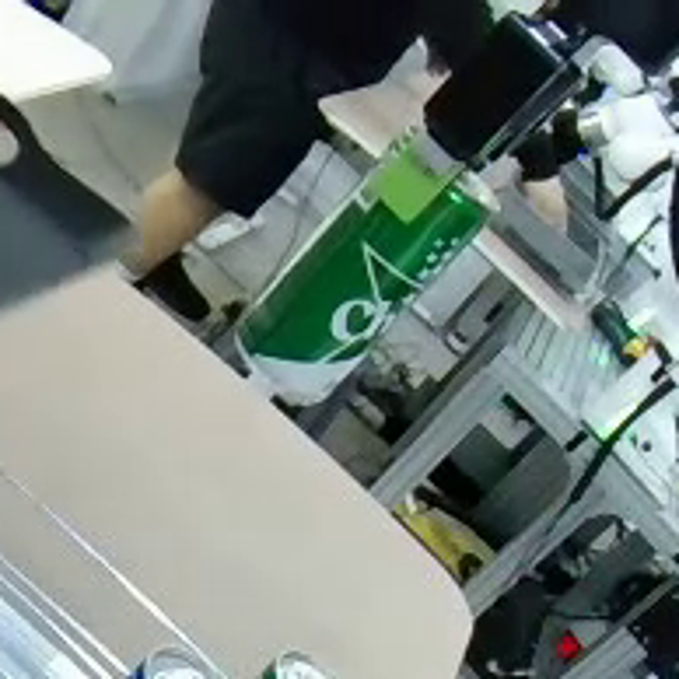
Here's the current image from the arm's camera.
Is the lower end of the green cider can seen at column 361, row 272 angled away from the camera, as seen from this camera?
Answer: yes
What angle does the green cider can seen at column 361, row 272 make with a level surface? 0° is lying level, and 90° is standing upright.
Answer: 79 degrees
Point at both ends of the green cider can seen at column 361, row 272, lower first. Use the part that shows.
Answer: column 260, row 381 and column 462, row 165
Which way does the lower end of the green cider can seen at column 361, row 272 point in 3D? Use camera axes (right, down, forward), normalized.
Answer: [-0.59, 0.60, 0.54]
